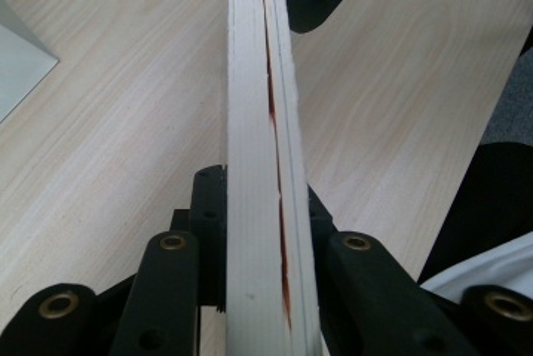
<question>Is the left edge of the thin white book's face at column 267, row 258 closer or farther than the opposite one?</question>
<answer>closer</answer>
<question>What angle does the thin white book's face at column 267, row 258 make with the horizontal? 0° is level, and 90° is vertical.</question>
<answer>11°</answer>
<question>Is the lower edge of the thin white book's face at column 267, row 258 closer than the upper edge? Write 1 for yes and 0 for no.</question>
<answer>1</answer>
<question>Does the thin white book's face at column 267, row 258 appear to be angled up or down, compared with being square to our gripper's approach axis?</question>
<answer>up</answer>
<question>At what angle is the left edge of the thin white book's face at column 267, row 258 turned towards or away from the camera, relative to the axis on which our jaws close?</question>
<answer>towards the camera by 3°</answer>
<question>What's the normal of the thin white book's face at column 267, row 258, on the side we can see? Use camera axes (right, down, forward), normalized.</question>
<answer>x=0.17, y=-0.47, z=-0.87</answer>
